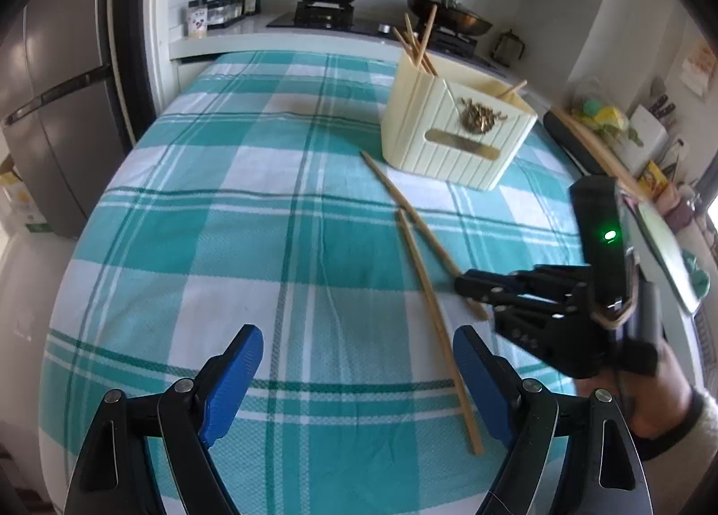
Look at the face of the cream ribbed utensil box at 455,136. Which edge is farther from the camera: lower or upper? Lower
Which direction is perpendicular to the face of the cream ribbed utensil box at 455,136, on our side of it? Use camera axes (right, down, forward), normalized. [-0.05, 0.83, -0.56]
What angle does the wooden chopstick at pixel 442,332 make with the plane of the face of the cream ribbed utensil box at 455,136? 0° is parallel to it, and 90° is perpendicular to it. 75°
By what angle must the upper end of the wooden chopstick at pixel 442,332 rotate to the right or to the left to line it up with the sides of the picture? Turn it right by 18°
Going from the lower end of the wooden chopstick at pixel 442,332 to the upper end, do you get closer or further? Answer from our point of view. Further
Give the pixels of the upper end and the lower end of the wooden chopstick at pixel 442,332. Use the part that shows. 397,209 and 477,455
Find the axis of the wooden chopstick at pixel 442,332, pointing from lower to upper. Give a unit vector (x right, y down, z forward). [-0.21, -0.84, 0.51]
